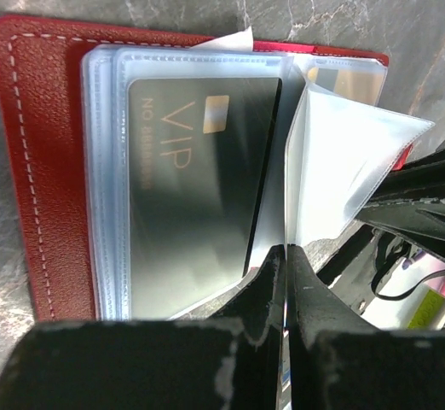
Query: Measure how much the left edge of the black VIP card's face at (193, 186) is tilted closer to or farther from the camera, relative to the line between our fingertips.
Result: 46° closer
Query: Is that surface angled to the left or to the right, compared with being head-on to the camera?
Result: right
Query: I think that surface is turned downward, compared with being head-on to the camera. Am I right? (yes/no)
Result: yes
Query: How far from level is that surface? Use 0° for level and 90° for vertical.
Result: 0°
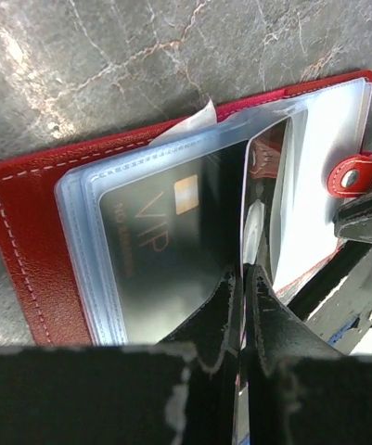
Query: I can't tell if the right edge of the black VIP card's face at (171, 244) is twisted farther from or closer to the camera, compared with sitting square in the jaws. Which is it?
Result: farther
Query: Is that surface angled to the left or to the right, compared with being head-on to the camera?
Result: right
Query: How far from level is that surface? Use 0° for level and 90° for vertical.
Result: 2°
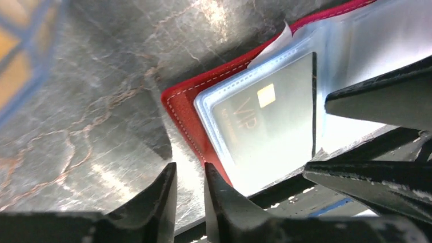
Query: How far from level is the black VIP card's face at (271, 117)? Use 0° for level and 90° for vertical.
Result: 3°
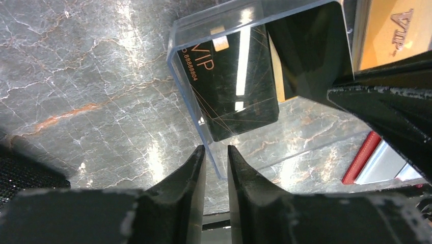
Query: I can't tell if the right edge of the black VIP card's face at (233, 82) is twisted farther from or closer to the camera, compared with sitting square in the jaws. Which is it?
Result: farther
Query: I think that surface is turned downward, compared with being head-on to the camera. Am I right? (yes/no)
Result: yes
